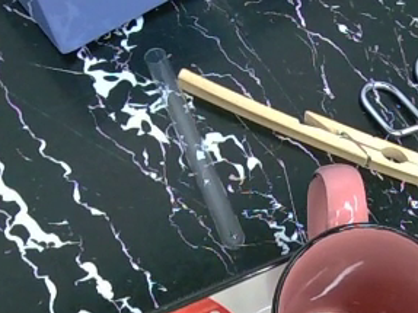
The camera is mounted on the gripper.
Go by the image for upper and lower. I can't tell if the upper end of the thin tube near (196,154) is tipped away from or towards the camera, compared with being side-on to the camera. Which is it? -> Away from the camera.
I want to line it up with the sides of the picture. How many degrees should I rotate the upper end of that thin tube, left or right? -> Turn it right by 23 deg.
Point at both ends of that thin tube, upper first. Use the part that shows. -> (152,49) and (236,247)
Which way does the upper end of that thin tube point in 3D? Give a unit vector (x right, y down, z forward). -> [-0.32, -0.77, 0.55]
